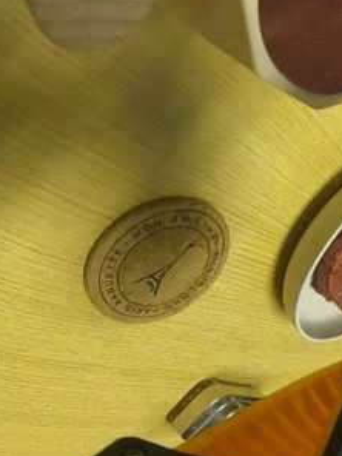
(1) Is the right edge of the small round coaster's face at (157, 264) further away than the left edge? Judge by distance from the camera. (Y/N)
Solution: Y
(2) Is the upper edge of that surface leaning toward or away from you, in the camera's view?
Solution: toward
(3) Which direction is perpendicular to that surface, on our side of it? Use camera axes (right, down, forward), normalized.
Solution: x=0.50, y=0.53, z=-0.69
